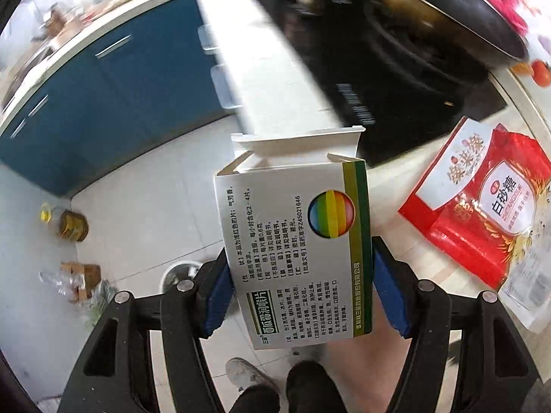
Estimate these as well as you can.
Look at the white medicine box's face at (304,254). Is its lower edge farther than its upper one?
Yes.
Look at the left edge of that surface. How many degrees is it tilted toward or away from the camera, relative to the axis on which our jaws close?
5° toward.
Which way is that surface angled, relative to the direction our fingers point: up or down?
Up.
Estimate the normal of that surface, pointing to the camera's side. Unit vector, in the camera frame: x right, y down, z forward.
x=-0.03, y=0.13, z=-0.99
